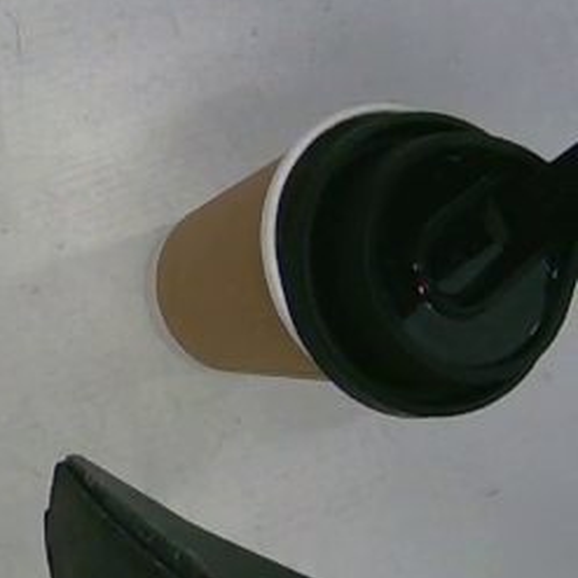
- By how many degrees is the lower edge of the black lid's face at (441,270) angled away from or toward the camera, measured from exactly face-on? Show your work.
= Normal (right, down, forward): (0.62, -0.07, -0.78)
Result: toward by 7 degrees
